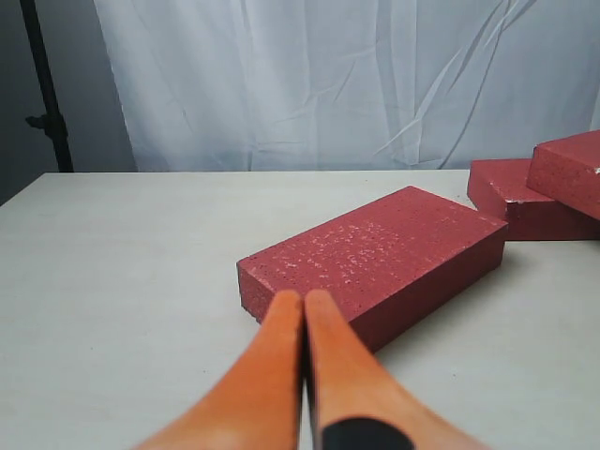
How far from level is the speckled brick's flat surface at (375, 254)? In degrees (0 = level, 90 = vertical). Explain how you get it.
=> Normal (right, down, forward): (-0.03, -0.87, -0.49)
Up: (-0.02, -0.87, -0.50)
Result: 1°
